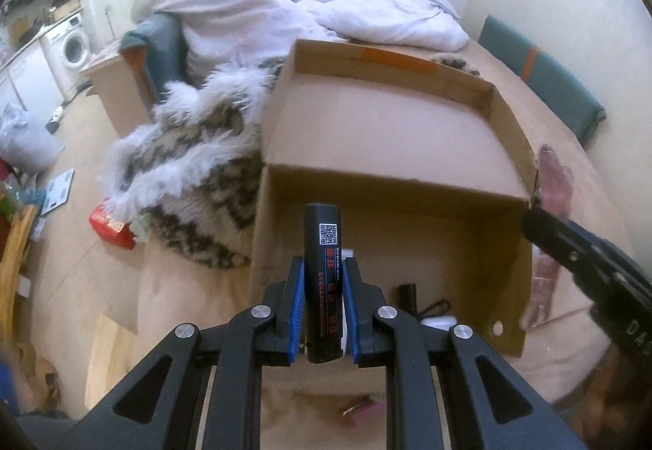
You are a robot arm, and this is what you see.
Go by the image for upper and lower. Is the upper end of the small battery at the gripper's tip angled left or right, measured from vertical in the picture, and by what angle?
2° left
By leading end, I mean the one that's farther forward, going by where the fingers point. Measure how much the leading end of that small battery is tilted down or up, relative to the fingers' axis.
63° up
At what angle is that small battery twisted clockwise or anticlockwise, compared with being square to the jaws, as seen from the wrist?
2° anticlockwise
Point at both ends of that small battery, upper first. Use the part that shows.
(x=321, y=203) and (x=326, y=362)
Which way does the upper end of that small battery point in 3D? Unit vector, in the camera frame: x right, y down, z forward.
[-0.03, -1.00, 0.09]
